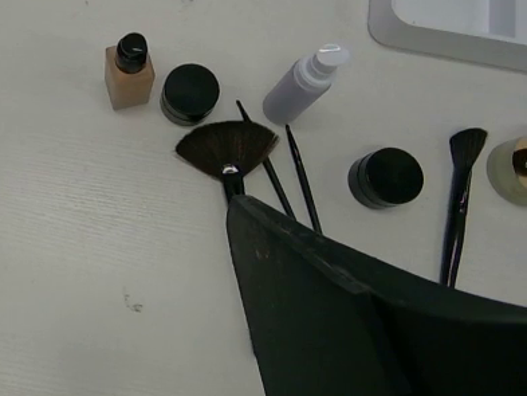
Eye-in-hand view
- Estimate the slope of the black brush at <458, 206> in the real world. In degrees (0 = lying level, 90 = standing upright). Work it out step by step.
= Ends: upper <468, 127>; lower <447, 286>
Axis, lower to upper (right, down, forward): [0.20, -0.97, 0.15]
Up: [0.27, -0.15, -0.95]
Result: 3°
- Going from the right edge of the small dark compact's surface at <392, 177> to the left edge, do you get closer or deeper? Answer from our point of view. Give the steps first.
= Normal (right, down, forward): [0.26, -0.15, -0.95]
Result: Closer
